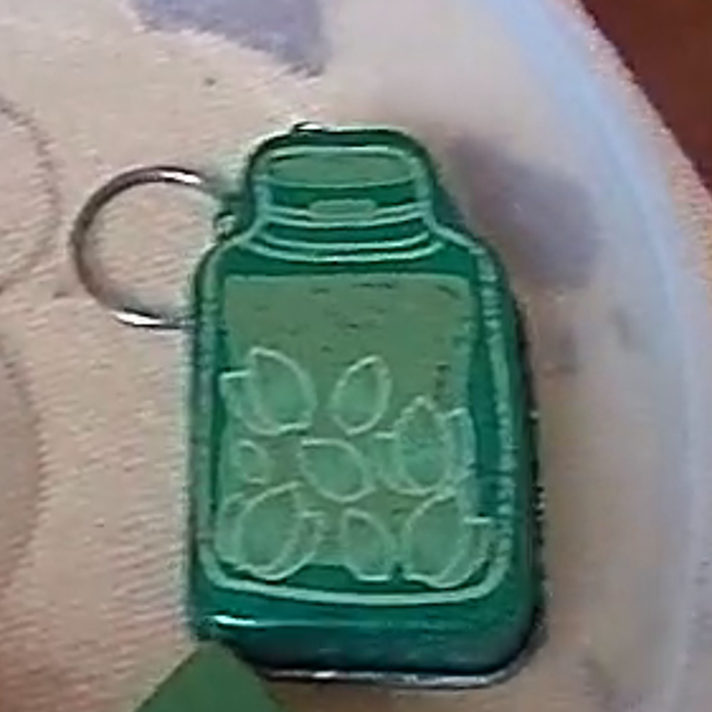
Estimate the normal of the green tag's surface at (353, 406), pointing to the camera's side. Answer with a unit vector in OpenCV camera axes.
[-0.04, -0.46, -0.89]
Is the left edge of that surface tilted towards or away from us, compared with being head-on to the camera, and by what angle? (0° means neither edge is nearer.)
away by 3 deg
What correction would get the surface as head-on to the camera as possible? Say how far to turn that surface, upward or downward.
turn it down by 26 deg
